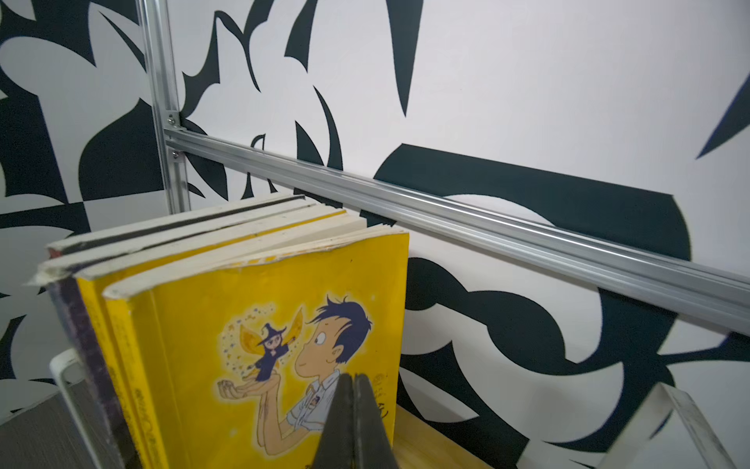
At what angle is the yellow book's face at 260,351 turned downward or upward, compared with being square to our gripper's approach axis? Upward by 9 degrees
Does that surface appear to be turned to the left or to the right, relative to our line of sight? To the right
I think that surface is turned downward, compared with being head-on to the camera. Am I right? Yes
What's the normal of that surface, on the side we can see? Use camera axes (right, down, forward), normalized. [0.63, 0.24, -0.74]
